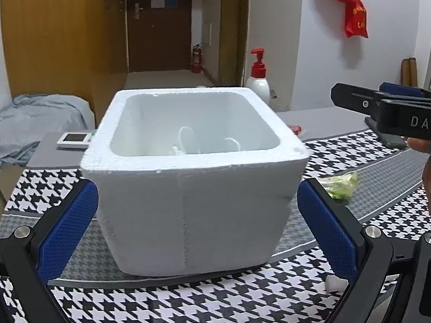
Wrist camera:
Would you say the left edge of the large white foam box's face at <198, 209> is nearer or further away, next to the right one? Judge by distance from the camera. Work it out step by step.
Normal (right, down, forward): x=0.20, y=0.58, z=-0.79
Result: nearer
